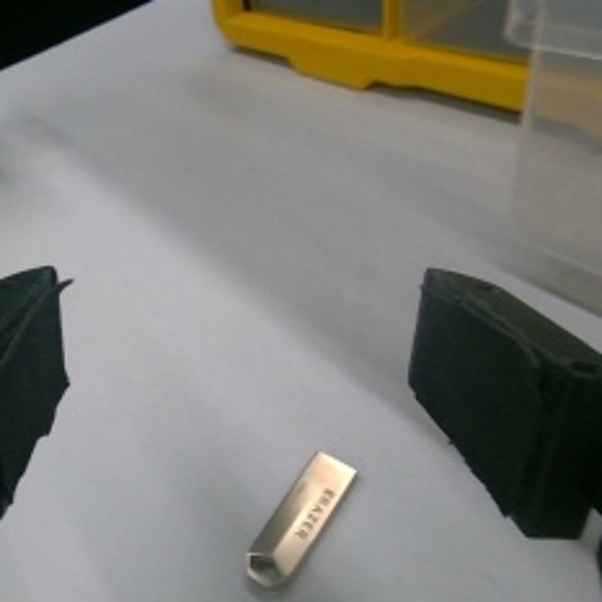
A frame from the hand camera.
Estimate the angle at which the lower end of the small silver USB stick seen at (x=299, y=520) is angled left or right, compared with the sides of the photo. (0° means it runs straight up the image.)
35° left
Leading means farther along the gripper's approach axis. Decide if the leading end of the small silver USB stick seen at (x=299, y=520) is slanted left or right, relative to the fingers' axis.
right
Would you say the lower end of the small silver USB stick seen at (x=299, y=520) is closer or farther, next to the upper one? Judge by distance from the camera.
closer
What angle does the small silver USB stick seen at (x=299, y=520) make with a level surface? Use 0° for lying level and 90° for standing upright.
0°
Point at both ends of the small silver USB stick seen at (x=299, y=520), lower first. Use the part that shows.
(x=255, y=582) and (x=341, y=460)
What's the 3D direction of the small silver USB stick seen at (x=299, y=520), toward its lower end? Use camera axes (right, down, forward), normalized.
[-0.55, 0.63, -0.55]
